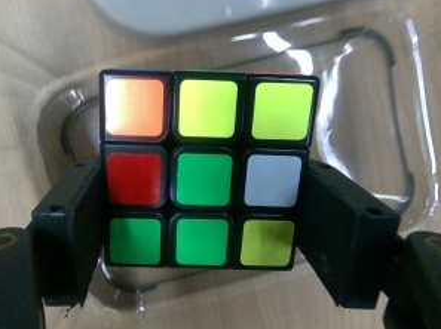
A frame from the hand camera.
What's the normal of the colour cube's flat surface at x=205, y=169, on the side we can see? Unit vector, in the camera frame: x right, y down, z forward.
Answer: x=0.14, y=0.20, z=-0.97
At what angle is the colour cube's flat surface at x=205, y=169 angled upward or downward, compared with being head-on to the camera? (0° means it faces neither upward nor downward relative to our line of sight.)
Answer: 12° down
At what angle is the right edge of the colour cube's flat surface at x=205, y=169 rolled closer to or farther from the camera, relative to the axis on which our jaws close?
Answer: 1° closer
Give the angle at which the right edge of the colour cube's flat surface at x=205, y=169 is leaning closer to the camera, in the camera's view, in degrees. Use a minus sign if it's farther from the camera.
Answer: -6
